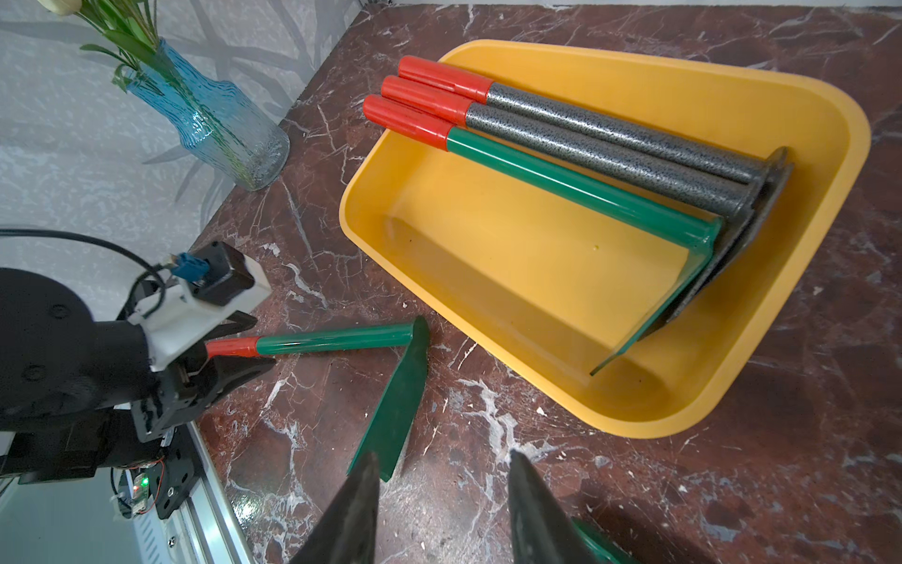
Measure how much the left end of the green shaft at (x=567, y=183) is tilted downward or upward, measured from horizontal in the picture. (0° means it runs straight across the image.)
Up by 22°.
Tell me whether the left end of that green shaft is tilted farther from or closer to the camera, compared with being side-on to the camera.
Farther.
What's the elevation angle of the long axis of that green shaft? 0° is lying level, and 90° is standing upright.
12°.
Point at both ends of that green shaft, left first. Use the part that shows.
(x=447, y=136) and (x=712, y=241)
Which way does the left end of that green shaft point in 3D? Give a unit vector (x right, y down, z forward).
[-0.83, -0.45, 0.32]
